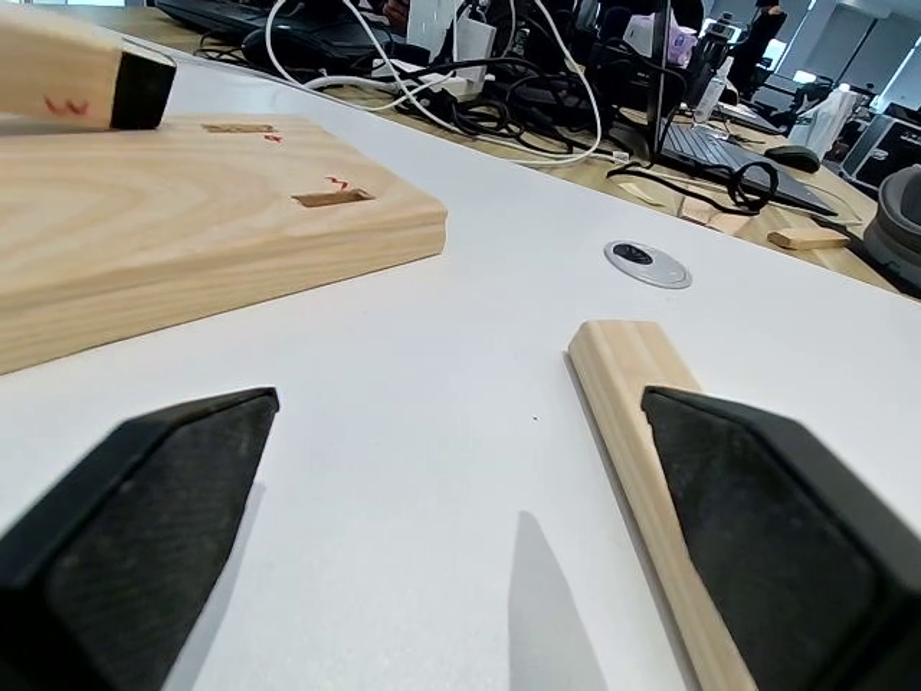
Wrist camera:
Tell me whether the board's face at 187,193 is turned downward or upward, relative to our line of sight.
upward
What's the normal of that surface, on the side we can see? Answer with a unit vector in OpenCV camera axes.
(0.24, -0.75, -0.61)
